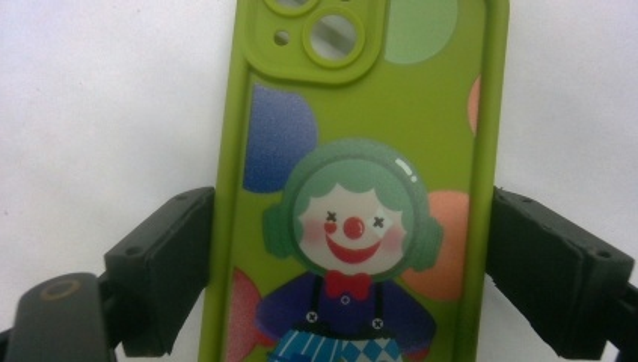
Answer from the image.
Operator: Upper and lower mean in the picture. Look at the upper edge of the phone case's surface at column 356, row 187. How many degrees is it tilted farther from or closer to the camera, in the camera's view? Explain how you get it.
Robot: Normal (right, down, forward): [-0.02, 0.02, -1.00]
Result: 2 degrees closer.
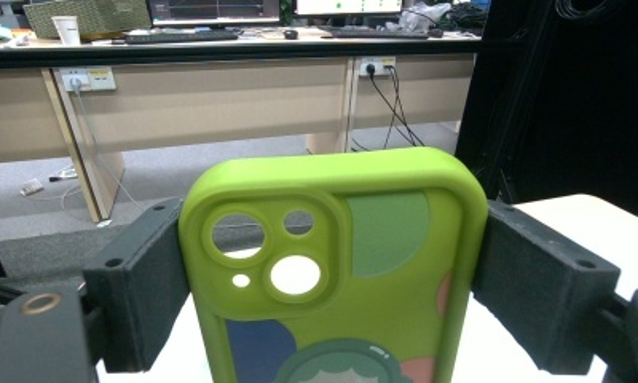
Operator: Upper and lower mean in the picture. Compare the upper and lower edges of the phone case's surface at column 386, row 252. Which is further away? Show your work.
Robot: Normal (right, down, forward): [0.11, 0.32, -0.94]
Result: Lower.
